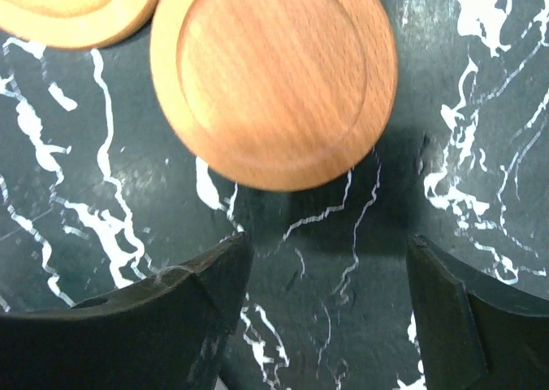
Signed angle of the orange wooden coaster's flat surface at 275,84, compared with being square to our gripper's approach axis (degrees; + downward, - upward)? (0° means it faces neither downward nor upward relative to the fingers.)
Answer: -27
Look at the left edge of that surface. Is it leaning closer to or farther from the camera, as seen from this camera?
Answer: farther from the camera
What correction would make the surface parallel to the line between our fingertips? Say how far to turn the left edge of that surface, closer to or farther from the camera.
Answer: turn it closer to the camera by 2 deg
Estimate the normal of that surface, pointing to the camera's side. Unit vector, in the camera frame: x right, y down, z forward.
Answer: [-0.21, 0.38, -0.90]
